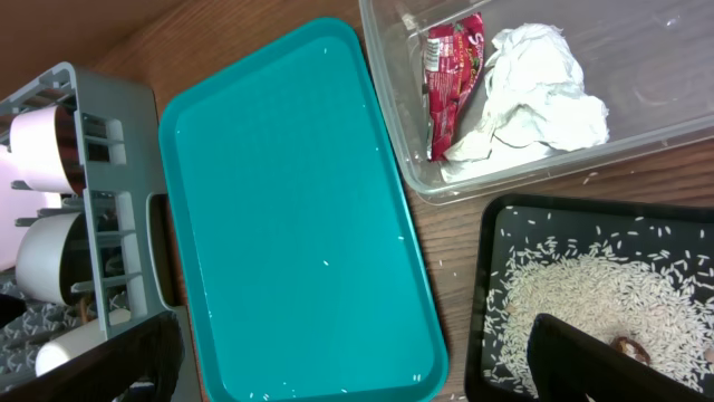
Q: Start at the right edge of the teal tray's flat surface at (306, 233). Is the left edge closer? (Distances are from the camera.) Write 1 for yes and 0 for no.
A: 0
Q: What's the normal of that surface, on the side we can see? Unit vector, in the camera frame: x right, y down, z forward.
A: [-0.39, -0.04, -0.92]
